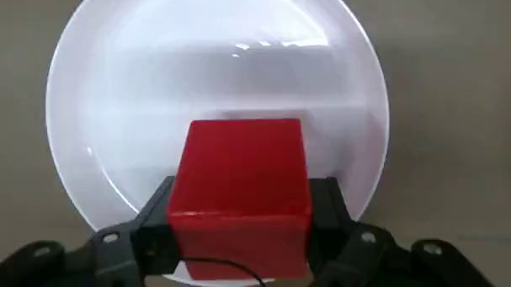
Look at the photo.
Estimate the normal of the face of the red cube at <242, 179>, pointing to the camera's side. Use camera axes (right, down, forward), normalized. [-0.04, -0.74, -0.67]
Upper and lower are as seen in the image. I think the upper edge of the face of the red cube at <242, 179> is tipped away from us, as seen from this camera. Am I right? Yes
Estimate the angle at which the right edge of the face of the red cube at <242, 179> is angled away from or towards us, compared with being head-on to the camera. Towards us by 5°
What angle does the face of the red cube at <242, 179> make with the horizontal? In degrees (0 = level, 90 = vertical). 63°
